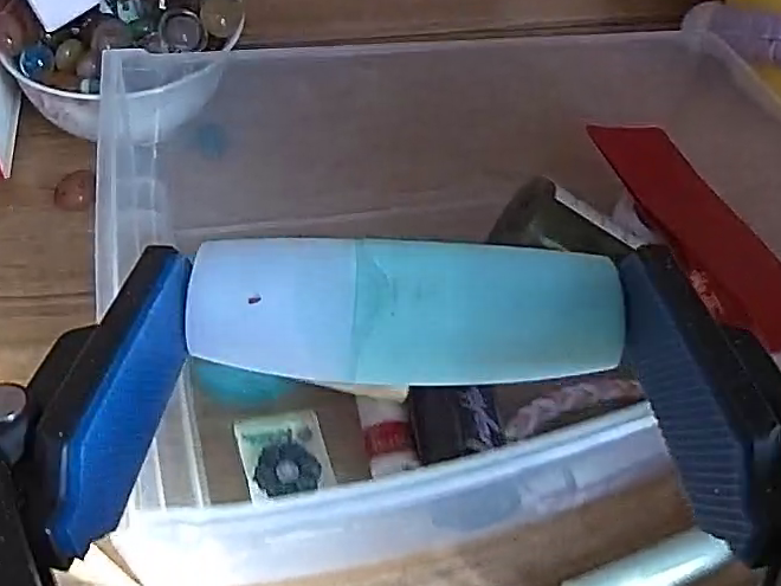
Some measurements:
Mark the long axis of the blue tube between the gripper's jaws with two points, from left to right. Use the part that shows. x=185, y=299 and x=625, y=320
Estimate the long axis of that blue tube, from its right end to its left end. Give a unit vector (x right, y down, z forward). [-1.00, -0.05, -0.03]
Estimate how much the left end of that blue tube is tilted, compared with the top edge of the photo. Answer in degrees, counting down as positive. -3
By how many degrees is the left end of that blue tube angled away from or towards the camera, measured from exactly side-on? 3 degrees towards the camera
